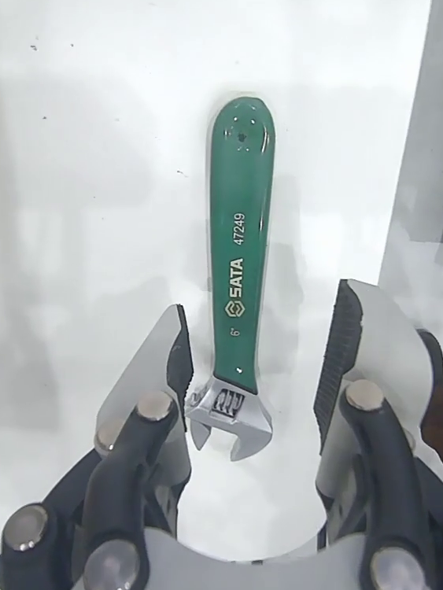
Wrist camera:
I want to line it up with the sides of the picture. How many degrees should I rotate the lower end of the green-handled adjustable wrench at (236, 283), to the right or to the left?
Turn it right by 3°
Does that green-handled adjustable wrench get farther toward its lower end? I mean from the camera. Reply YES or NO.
YES
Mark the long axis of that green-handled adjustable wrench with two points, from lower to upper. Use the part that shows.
(227, 459) and (245, 96)
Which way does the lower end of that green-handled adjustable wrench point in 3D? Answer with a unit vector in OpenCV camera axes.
(-0.03, 0.91, 0.41)
